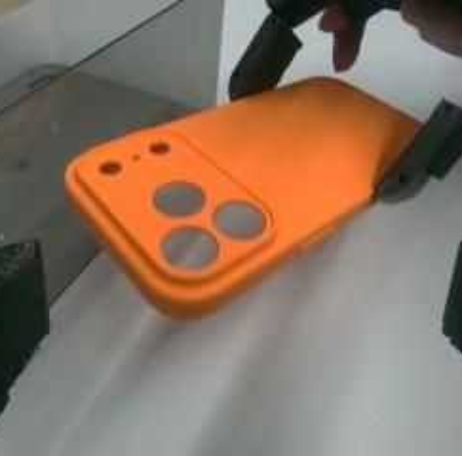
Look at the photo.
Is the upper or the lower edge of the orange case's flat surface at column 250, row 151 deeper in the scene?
the upper edge
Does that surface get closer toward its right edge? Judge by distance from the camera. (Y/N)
N
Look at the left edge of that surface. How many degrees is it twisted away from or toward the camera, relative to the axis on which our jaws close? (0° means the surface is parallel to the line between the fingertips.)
7° toward the camera
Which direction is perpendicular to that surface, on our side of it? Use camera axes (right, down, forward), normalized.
(0.16, -0.68, -0.72)
